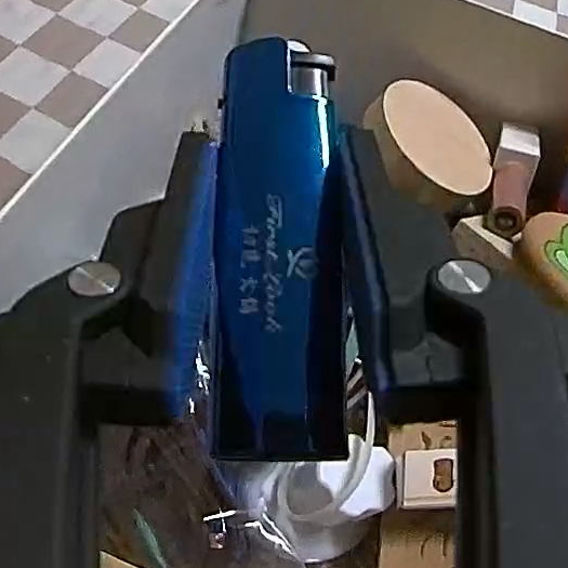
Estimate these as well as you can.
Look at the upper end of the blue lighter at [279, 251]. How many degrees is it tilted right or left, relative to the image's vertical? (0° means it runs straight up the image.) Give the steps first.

Ends: upper [276, 38]; lower [281, 461]
Result: Left by 1°

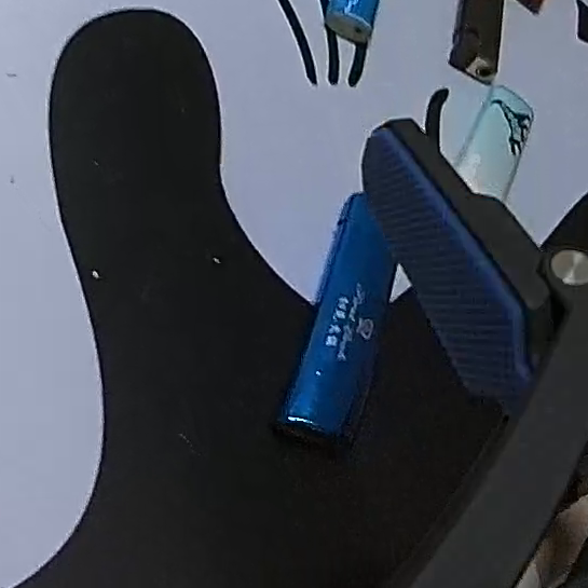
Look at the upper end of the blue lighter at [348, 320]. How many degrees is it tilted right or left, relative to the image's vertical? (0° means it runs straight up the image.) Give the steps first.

Ends: upper [374, 194]; lower [314, 442]
Result: Right by 14°

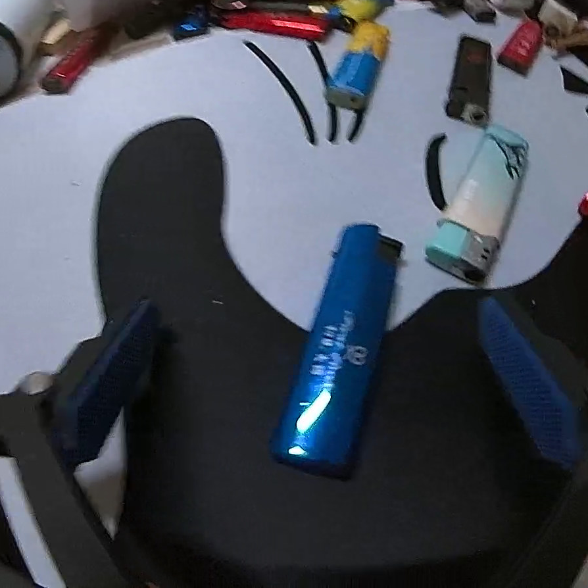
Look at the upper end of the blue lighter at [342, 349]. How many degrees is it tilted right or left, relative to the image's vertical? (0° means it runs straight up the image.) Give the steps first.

Ends: upper [374, 225]; lower [307, 470]
Result: Right by 15°

